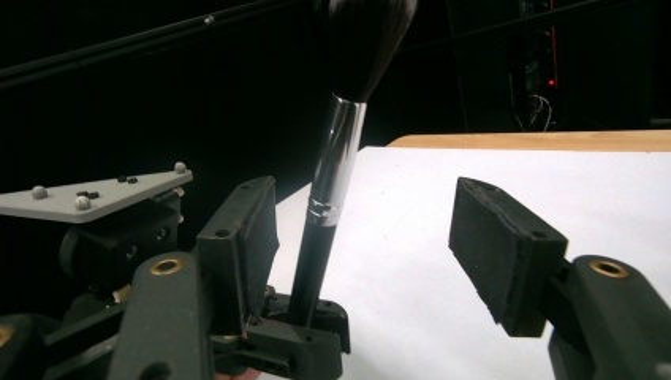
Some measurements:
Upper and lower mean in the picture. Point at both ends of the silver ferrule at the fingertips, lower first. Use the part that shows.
<320, 225> and <351, 100>

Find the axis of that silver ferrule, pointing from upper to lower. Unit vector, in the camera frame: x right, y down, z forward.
(-0.23, 0.91, 0.35)

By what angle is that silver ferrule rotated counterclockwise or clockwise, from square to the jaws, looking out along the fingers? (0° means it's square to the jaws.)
clockwise by 13°

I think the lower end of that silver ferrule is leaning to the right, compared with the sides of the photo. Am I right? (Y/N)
N

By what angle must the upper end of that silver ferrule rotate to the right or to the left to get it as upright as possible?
turn it to the left by 33°

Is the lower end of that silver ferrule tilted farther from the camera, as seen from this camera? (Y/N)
Y

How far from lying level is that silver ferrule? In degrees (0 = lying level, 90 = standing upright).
57°

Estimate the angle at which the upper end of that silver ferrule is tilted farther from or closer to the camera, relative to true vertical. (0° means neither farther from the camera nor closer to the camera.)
closer to the camera by 1°

